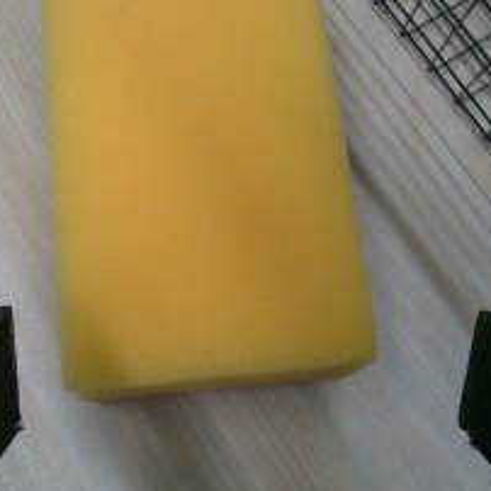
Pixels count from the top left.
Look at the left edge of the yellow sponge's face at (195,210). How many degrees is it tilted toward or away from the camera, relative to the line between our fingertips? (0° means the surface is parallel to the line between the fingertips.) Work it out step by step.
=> Normal (right, down, forward): [0.09, -0.25, -0.96]
Line between the fingertips: [0.99, 0.01, 0.12]
Result: Away from the camera by 1 degree
